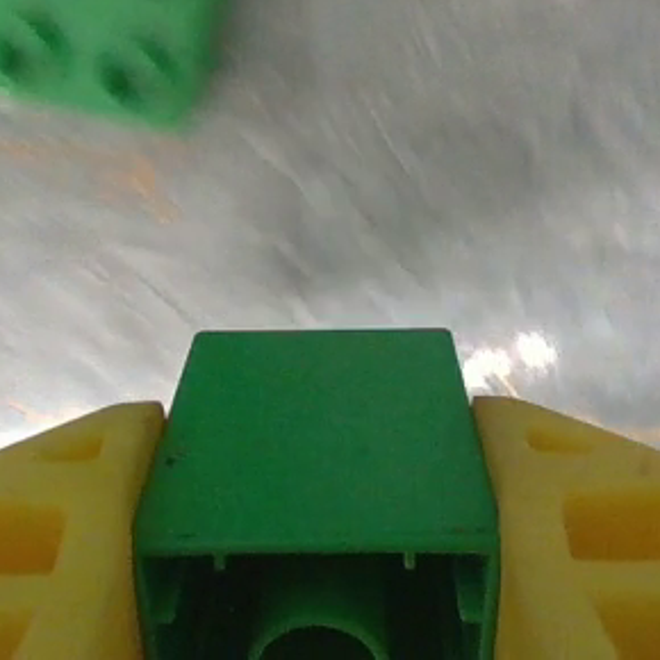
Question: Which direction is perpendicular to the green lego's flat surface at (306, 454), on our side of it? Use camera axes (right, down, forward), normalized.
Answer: (-0.02, -0.87, -0.48)

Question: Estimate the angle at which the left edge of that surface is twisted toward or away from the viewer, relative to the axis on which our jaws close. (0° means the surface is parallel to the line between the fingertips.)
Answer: 1° away

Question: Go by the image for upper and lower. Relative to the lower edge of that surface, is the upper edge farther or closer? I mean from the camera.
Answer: Farther

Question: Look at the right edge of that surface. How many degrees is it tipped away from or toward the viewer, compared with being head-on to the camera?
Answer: 3° toward

